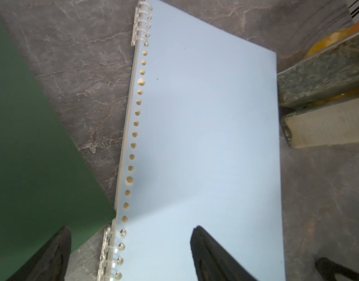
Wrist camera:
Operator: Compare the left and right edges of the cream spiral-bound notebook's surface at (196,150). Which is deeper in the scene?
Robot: right
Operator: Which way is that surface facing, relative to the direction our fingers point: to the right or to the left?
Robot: right
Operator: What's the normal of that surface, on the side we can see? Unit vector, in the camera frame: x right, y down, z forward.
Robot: [0.50, -0.14, -0.85]
